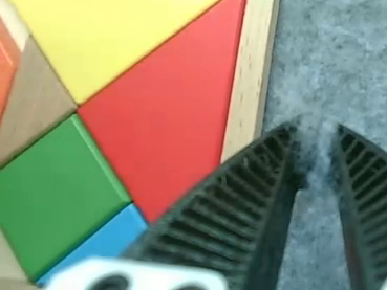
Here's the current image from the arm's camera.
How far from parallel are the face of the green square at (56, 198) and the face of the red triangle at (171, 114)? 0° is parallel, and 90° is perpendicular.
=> 1 degree.
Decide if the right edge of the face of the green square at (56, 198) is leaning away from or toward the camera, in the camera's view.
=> Toward.
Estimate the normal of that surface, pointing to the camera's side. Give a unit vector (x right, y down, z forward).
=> x=-0.34, y=-0.12, z=-0.93
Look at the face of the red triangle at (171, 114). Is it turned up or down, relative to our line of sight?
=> Up.
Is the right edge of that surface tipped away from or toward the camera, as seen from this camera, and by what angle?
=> Toward by 21 degrees.
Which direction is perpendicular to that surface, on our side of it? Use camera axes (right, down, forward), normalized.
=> x=-0.32, y=-0.12, z=-0.94
